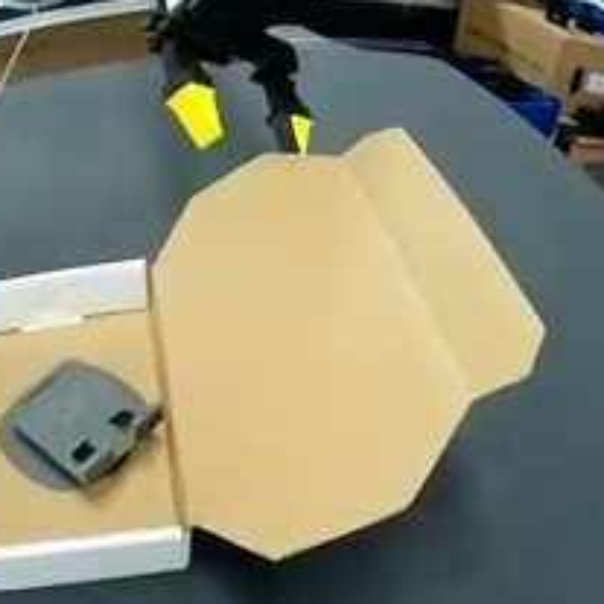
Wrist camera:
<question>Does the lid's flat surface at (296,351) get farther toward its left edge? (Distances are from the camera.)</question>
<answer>yes</answer>
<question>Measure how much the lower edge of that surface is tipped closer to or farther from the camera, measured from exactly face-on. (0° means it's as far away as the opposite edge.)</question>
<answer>closer by 34 degrees</answer>
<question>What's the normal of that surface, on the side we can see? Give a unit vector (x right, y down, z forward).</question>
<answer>(-0.42, -0.56, -0.71)</answer>
